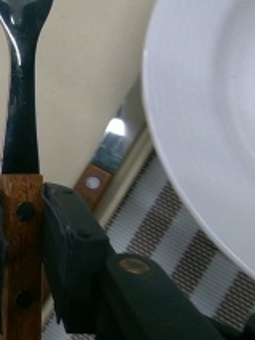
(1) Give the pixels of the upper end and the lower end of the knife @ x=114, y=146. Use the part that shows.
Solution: x=147, y=81 and x=83, y=205
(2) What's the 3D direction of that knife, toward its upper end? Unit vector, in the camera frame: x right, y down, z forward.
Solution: x=0.36, y=-0.80, z=0.49
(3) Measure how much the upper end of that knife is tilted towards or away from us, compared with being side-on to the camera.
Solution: Away from us by 33 degrees.
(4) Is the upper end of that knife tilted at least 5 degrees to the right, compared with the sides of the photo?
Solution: Yes.
